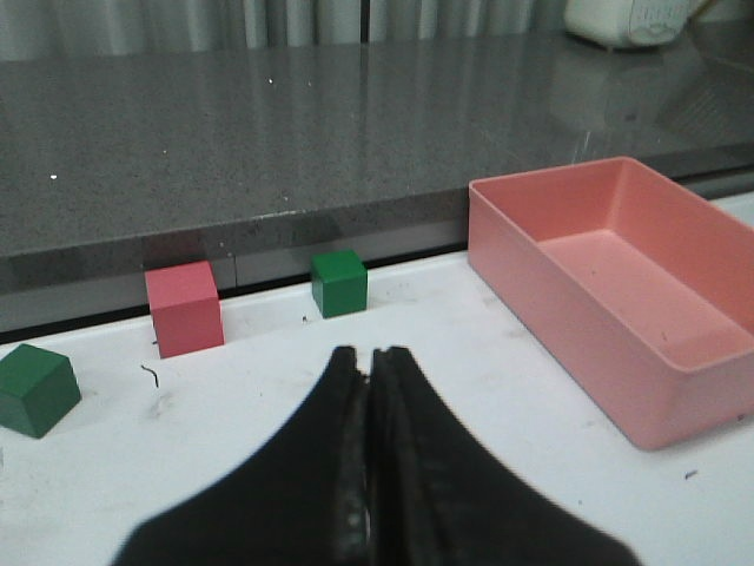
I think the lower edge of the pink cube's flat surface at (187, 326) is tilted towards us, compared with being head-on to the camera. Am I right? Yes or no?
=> No
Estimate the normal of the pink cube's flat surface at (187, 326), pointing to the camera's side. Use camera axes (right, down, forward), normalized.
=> x=0.37, y=0.57, z=-0.73
